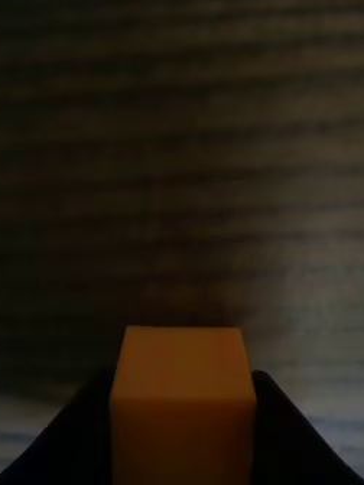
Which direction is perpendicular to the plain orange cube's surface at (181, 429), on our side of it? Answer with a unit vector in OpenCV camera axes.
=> (0.03, 0.16, -0.99)
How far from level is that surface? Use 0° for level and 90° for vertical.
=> 8°.
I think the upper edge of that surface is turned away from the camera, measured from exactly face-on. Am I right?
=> No.
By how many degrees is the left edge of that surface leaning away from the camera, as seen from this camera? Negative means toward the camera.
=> -2
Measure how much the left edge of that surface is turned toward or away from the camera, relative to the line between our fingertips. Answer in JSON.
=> {"direction": "toward", "degrees": 2}
